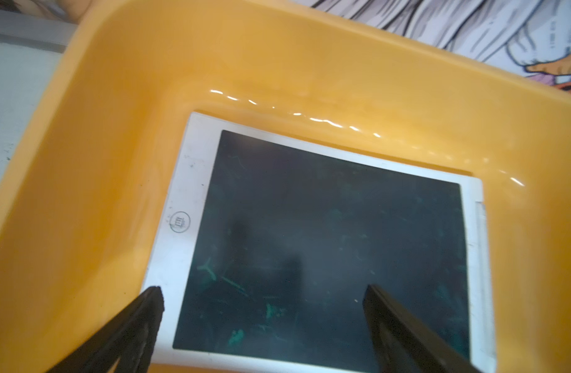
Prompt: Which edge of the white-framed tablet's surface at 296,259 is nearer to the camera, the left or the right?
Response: left

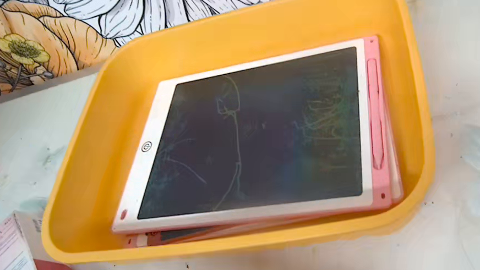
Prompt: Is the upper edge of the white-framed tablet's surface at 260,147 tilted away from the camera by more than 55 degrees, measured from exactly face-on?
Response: nope

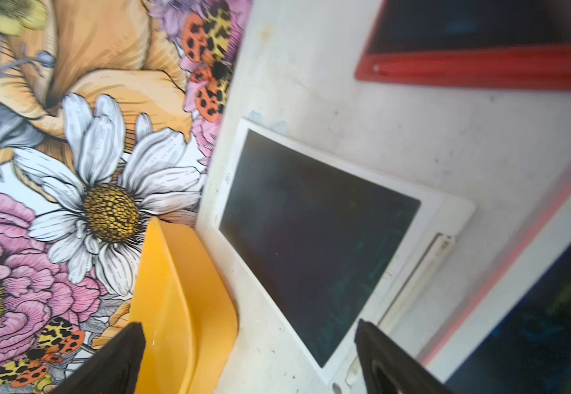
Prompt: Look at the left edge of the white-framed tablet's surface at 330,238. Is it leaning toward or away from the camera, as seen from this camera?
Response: away

